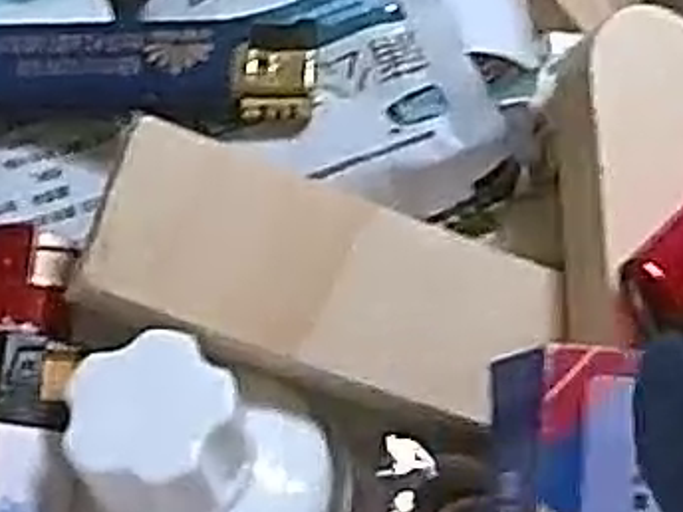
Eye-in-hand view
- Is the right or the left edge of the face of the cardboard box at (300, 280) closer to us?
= left
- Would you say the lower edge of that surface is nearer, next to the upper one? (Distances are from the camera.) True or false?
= true
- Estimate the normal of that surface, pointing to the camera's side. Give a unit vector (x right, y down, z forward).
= (0.33, -0.22, -0.92)
